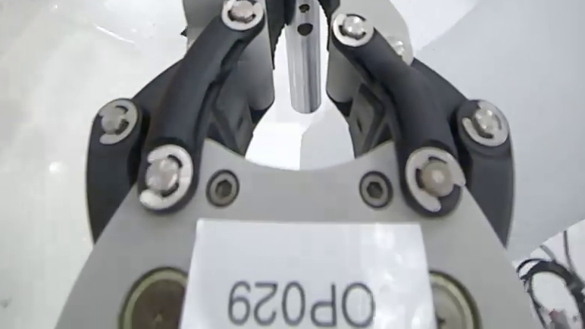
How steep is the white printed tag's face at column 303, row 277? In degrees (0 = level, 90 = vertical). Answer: 42 degrees
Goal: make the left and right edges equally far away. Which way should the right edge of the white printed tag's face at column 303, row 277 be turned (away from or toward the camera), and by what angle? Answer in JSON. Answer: {"turn": "toward", "degrees": 2}
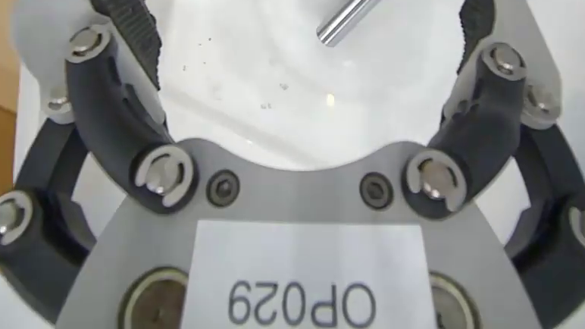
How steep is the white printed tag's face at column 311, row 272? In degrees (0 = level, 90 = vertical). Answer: 75 degrees
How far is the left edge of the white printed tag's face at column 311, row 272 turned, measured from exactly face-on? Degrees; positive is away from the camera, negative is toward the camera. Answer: -2
